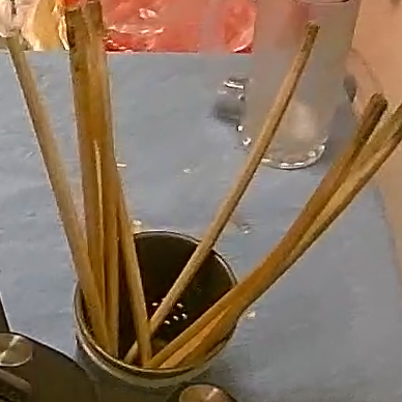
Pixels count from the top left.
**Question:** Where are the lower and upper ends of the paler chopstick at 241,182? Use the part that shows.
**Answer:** 150,332 and 315,24

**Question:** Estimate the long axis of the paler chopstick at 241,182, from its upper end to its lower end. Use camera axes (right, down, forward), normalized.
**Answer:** [-0.46, 0.82, 0.34]

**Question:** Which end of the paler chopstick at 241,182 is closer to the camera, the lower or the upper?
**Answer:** The upper end

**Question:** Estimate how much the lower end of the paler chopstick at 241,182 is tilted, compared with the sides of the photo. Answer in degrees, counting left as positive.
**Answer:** 28

